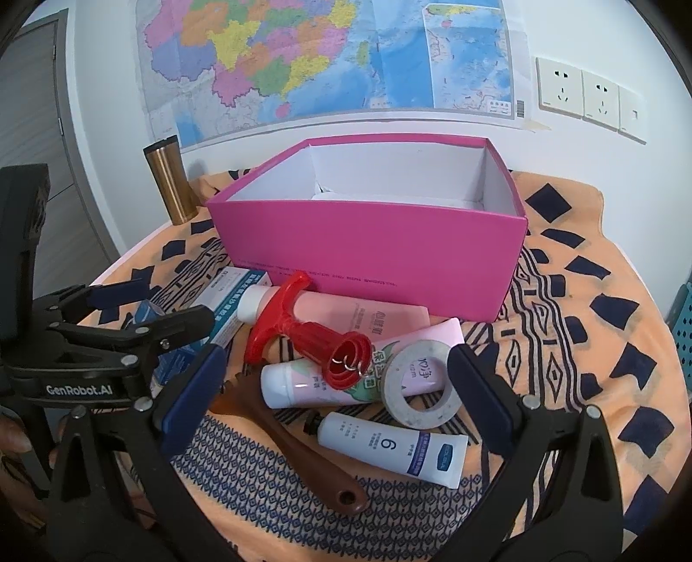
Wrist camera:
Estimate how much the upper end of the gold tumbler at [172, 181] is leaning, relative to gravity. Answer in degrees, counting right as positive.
-2
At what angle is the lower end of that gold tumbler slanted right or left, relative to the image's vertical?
21° right
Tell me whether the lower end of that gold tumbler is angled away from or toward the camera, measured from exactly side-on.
away from the camera
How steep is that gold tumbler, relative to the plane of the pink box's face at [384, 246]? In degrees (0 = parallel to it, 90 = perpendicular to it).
1°
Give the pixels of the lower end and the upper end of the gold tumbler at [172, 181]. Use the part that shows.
[189, 220] and [158, 141]
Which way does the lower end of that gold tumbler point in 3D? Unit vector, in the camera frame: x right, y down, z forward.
[0.09, 0.72, 0.69]
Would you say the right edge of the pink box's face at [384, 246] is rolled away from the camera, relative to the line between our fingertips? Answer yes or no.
no
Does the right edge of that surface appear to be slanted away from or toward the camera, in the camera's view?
toward the camera
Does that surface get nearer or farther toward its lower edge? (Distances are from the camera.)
farther
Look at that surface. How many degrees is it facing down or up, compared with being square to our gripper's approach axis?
29° down
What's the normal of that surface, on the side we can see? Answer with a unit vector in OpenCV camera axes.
[-0.35, 0.66, -0.67]
